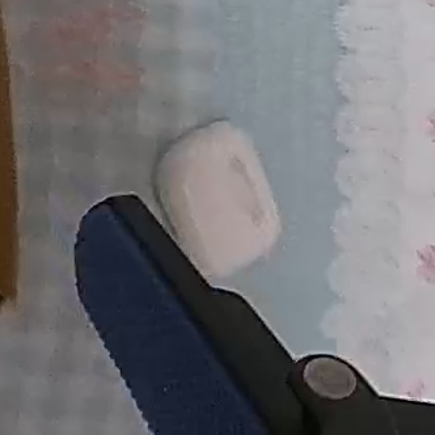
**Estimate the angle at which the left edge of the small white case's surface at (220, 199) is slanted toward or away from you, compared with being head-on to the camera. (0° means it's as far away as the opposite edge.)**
toward me by 18 degrees

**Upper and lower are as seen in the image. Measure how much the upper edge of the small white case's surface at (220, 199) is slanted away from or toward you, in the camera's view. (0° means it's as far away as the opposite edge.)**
toward me by 1 degree

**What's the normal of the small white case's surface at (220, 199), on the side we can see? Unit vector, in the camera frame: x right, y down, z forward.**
(0.31, 0.04, -0.95)

